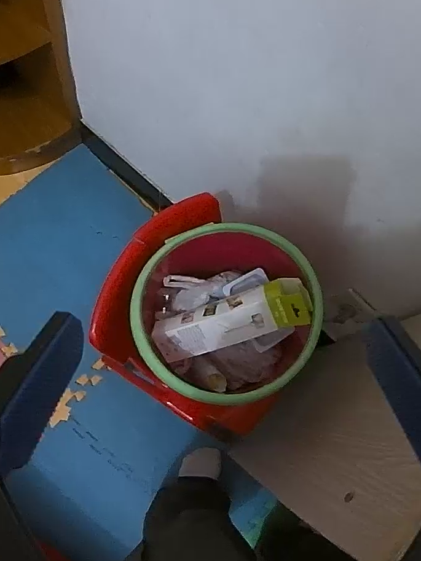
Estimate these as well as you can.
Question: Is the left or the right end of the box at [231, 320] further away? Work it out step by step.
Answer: Ends: right [307, 293]; left [153, 345]
Axis, left to right (right, down, forward): x=0.91, y=-0.33, z=-0.23
Result: Left.

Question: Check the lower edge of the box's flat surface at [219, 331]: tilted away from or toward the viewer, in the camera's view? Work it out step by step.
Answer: Normal (right, down, forward): x=-0.10, y=0.38, z=-0.92
Result: Away.

